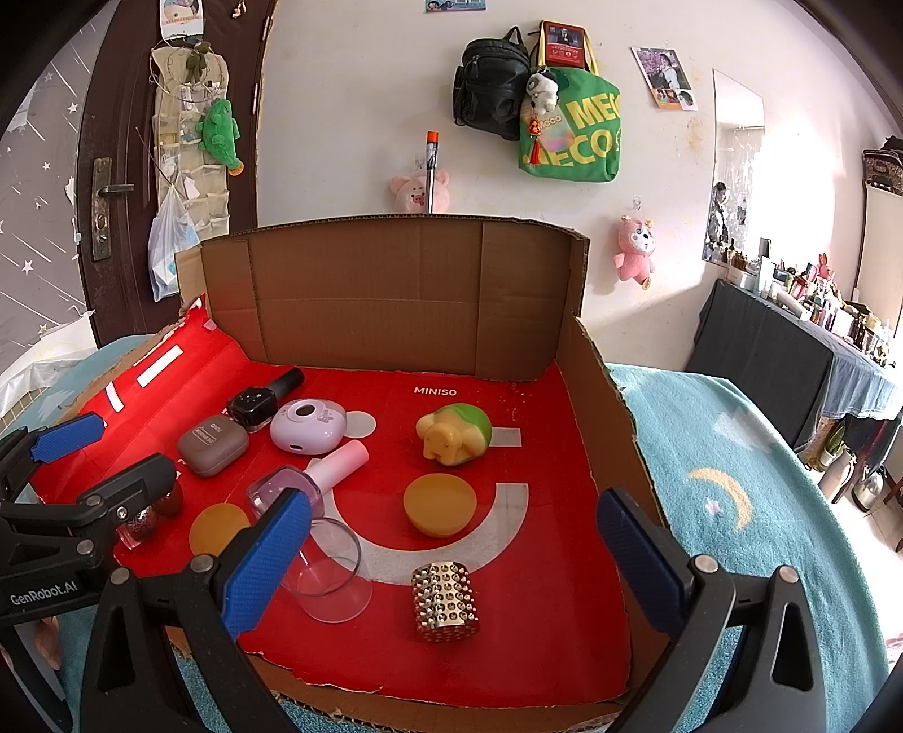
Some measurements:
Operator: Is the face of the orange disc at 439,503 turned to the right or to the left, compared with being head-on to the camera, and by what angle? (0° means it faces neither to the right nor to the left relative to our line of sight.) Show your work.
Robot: Normal (right, down, forward): x=0.05, y=-0.84, z=-0.53
Result: 1 deg to the right
